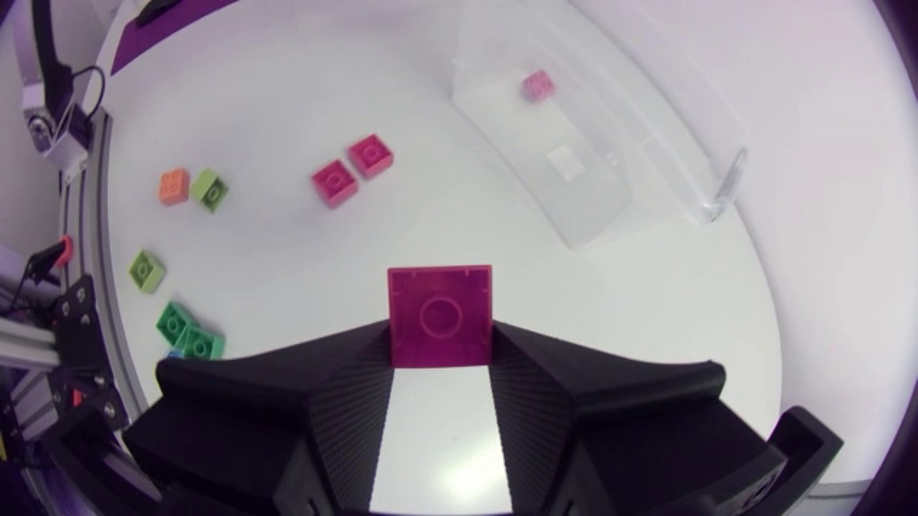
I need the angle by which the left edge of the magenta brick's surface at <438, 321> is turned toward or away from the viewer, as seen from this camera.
0 degrees.
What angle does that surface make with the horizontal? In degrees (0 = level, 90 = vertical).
19 degrees.
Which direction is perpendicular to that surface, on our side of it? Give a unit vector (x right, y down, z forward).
(0.06, 0.01, -1.00)
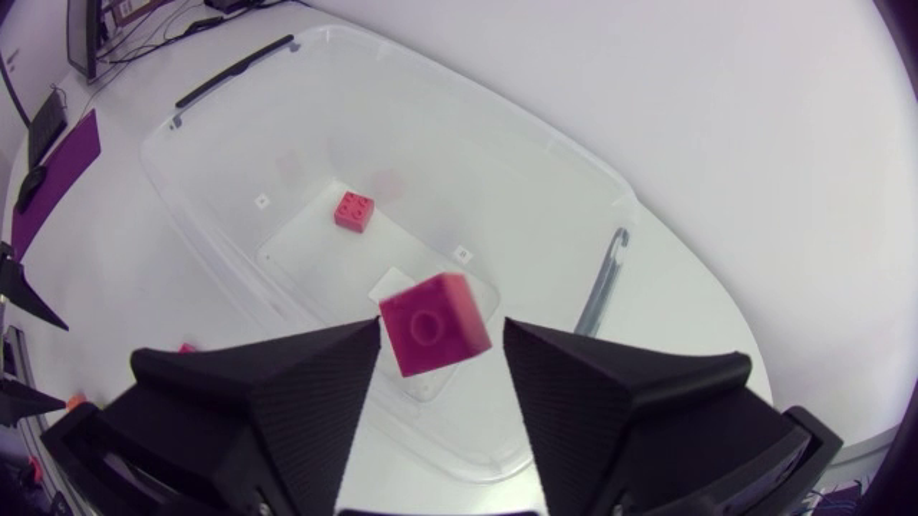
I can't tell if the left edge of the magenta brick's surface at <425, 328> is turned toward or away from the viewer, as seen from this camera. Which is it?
Away.
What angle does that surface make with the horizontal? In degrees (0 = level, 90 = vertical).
35 degrees.
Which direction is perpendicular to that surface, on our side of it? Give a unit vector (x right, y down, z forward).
(-0.20, 0.02, -0.98)
